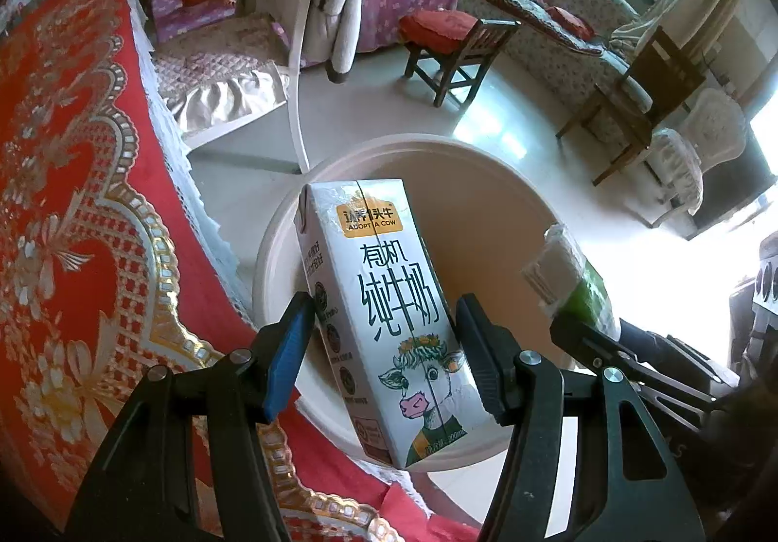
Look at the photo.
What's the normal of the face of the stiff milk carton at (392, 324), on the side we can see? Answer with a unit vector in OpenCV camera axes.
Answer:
x=0.37, y=-0.32, z=-0.87
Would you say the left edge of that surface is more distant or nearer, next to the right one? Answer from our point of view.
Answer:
nearer
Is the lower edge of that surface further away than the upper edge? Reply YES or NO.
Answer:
NO
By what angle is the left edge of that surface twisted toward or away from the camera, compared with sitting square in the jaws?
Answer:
20 degrees toward the camera
